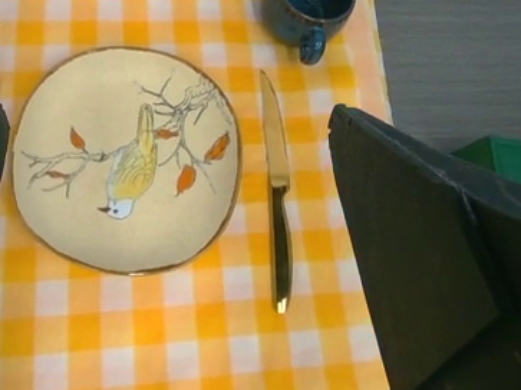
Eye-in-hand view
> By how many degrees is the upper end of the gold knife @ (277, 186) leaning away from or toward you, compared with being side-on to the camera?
13 deg away
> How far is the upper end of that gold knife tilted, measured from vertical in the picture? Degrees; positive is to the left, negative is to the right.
4
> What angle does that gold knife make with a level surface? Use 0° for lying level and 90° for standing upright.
1 deg
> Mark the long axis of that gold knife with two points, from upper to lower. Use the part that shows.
(270, 70) and (285, 313)
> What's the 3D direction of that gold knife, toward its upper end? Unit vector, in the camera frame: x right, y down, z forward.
x=-0.03, y=-0.98, z=0.20
